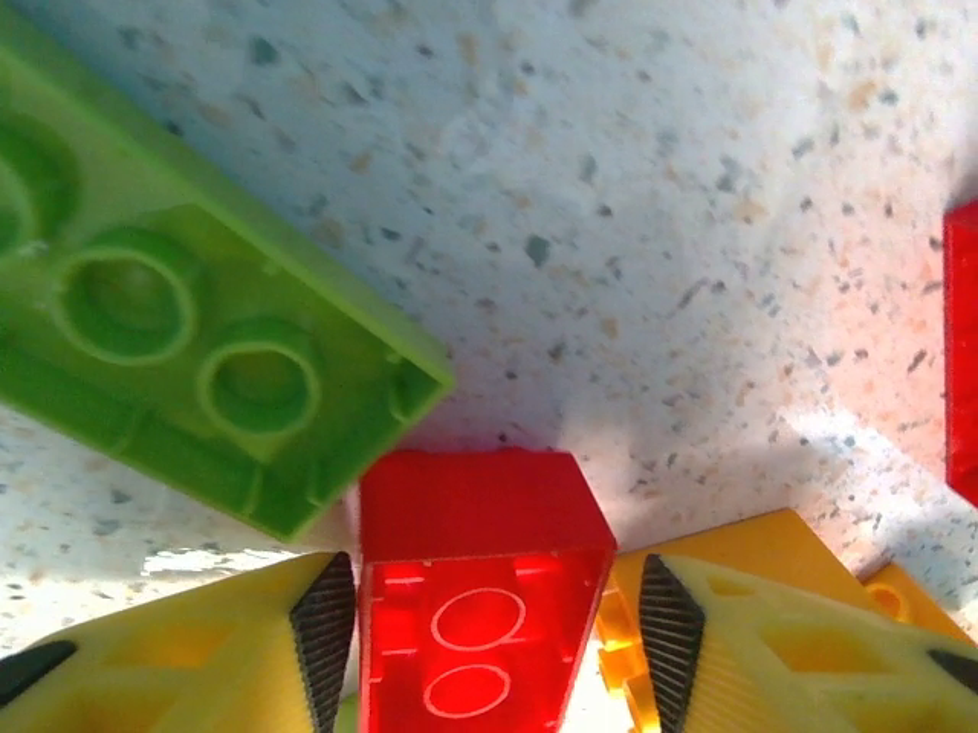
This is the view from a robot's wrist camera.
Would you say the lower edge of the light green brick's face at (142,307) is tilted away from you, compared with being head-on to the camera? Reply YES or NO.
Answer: YES
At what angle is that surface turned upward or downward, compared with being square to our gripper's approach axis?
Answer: 3 deg down.
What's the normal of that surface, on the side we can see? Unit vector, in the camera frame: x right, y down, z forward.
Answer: x=0.22, y=0.48, z=-0.85
